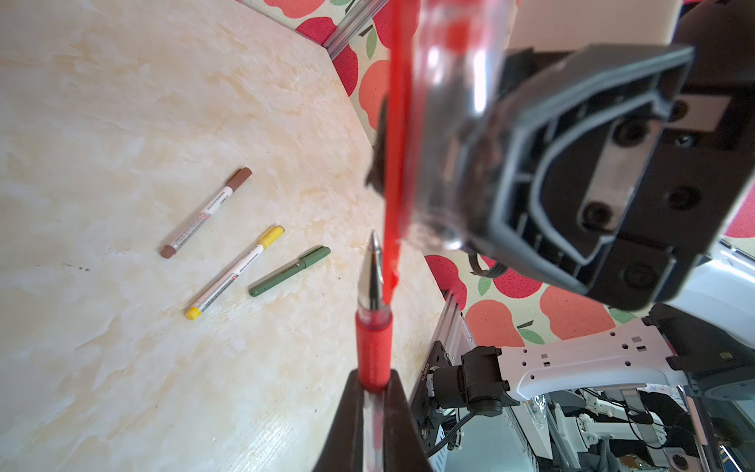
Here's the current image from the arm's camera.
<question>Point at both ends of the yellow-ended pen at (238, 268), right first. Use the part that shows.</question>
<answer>(281, 226) and (187, 318)</answer>
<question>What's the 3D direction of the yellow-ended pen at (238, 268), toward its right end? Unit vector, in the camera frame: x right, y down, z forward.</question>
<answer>x=0.27, y=-0.54, z=0.79</answer>
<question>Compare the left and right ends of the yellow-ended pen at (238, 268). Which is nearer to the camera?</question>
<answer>The left end</answer>
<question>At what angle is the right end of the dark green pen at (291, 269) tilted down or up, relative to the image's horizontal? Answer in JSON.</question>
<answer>{"direction": "up", "degrees": 31}</answer>
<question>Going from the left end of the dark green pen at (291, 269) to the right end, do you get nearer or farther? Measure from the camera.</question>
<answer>Farther</answer>
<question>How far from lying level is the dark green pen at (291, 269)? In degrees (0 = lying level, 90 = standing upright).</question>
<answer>2°</answer>
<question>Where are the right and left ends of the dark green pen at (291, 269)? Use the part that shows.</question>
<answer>(329, 247) and (250, 294)</answer>
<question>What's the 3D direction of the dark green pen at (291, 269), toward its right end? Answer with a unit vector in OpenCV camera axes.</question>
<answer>x=0.44, y=-0.30, z=0.85</answer>
